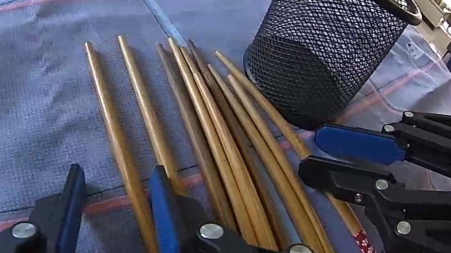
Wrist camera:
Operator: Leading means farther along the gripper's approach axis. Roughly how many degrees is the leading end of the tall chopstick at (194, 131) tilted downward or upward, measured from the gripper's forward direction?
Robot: 36° upward
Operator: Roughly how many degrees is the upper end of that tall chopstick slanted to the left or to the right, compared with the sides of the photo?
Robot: 21° to the left
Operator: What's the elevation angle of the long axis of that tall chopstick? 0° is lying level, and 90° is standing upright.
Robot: 2°
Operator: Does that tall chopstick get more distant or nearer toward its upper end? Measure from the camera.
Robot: More distant
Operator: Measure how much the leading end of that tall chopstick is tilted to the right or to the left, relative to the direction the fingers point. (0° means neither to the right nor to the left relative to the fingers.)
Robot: 12° to the left
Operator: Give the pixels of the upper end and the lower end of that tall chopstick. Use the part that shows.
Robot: (159, 43) and (225, 220)
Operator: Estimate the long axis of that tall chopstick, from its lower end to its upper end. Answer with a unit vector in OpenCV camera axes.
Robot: x=-0.37, y=-0.82, z=0.44
